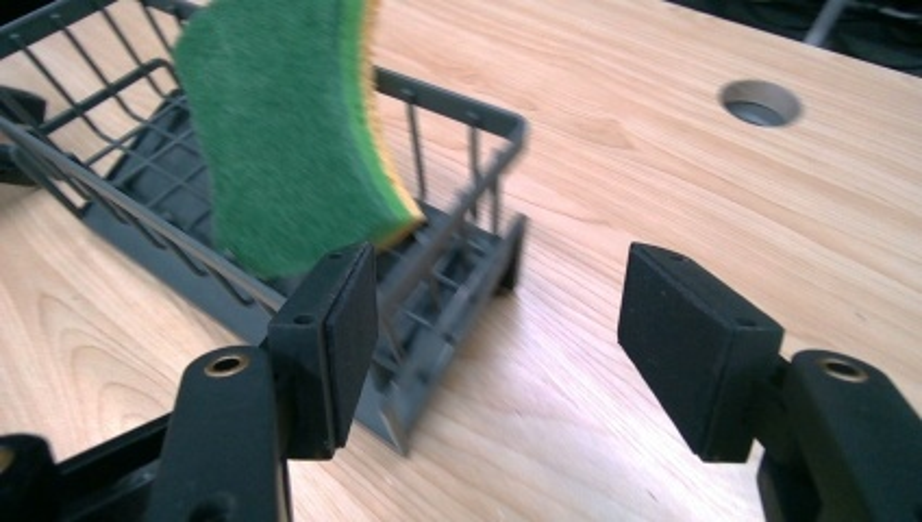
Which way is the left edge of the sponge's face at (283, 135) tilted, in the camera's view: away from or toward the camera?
Away from the camera.
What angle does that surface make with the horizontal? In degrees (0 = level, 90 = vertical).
50°.
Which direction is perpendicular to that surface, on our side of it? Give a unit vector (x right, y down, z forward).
[-0.39, 0.19, -0.90]
